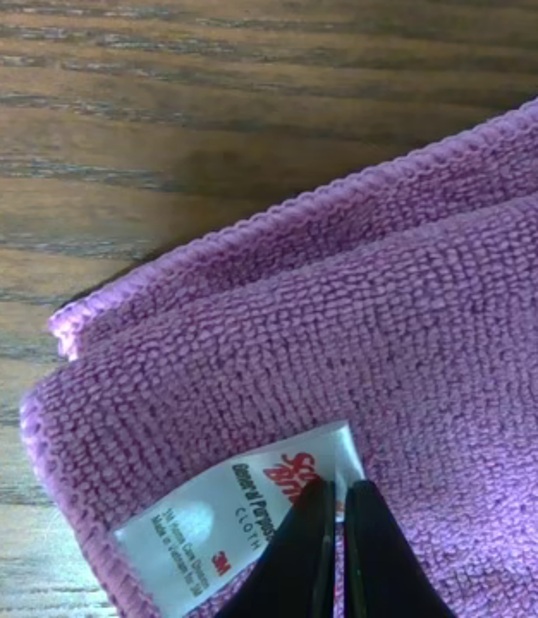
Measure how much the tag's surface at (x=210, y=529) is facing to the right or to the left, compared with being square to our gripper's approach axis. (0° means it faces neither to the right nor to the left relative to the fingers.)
8° to the right
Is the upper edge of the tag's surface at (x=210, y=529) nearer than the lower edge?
Yes
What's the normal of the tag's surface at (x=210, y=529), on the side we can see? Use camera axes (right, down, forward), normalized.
[0.01, 0.14, -0.99]
